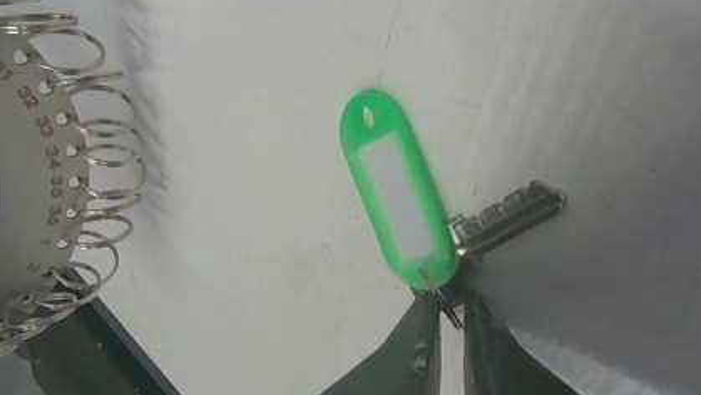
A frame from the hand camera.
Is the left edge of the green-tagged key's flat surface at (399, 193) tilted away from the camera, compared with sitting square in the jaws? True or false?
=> True
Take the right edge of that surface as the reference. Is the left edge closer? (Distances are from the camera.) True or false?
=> False
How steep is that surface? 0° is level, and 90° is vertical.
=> 6°
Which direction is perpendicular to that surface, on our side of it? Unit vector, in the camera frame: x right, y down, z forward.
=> x=-0.69, y=0.23, z=-0.68
